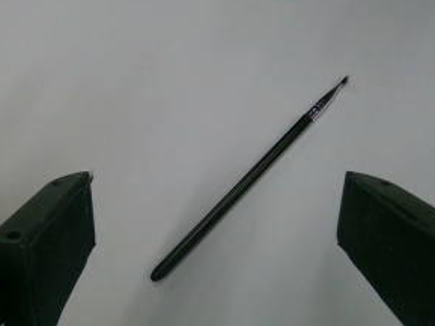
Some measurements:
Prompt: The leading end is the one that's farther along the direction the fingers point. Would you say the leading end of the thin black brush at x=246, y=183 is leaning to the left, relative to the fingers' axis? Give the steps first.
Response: Ends: upper x=346, y=77; lower x=152, y=280
Axis, lower to upper (right, down, forward): (0.67, -0.68, 0.29)
Fingers: (-0.10, -0.28, 0.96)
Result: no

